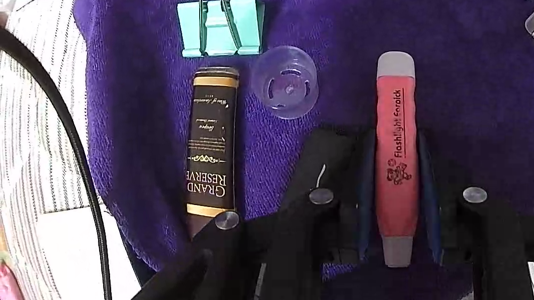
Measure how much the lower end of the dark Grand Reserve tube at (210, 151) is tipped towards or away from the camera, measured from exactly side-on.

towards the camera by 6 degrees

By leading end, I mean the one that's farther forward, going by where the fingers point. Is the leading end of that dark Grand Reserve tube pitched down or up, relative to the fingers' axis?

up

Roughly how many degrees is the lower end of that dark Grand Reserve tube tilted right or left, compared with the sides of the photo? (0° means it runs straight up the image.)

left by 3 degrees

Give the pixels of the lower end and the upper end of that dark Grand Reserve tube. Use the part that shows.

(211, 236) and (218, 65)

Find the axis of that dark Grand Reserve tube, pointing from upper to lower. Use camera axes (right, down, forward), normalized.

[-0.04, 0.99, -0.11]

